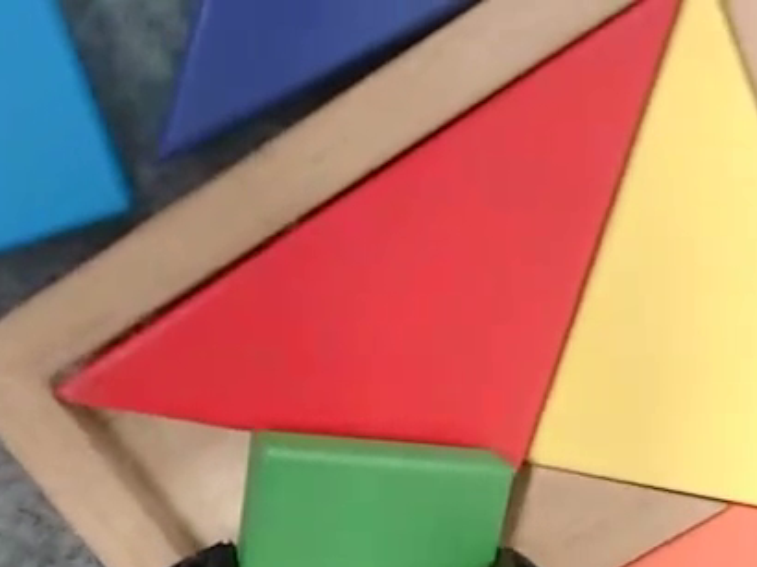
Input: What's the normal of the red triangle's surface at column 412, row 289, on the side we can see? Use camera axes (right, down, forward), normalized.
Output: x=0.20, y=0.15, z=-0.97
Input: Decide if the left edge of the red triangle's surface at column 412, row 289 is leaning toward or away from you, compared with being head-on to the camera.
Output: toward
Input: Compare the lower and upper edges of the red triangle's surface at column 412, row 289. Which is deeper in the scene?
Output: lower
